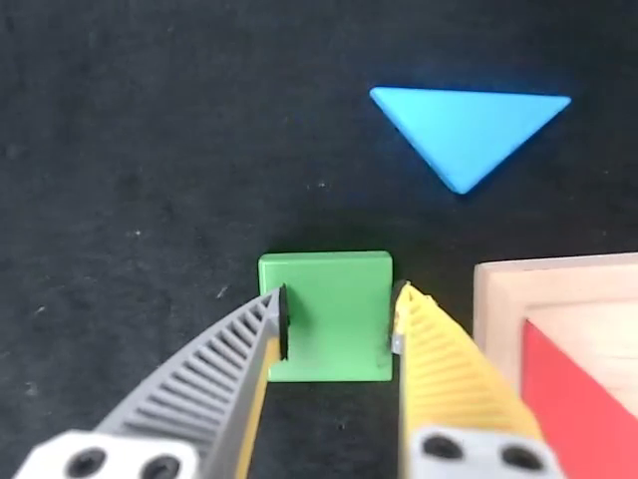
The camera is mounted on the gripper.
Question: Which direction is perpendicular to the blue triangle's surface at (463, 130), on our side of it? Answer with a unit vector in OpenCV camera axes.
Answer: x=-0.03, y=0.23, z=-0.97

